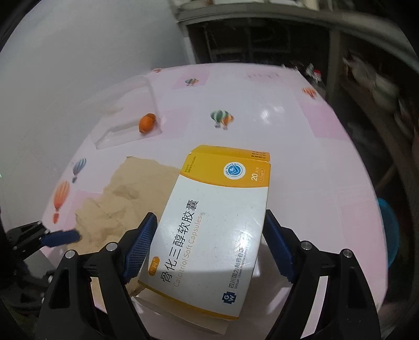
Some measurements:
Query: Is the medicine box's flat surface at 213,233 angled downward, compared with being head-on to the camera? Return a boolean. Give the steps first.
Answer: Normal (right, down, forward): (-0.12, -0.58, -0.80)
Result: False
